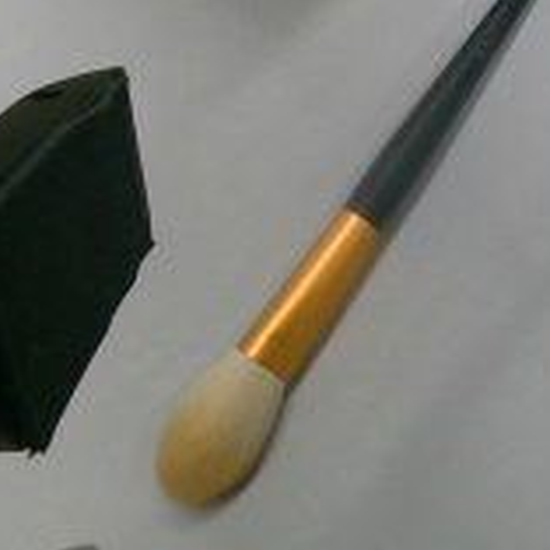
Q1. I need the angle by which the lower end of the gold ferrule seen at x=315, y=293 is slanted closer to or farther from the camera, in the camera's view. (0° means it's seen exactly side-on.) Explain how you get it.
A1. Ends: lower x=265, y=366; upper x=363, y=222
Axis, upper to lower (right, down, forward): [-0.57, 0.82, -0.09]
Result: closer by 6°

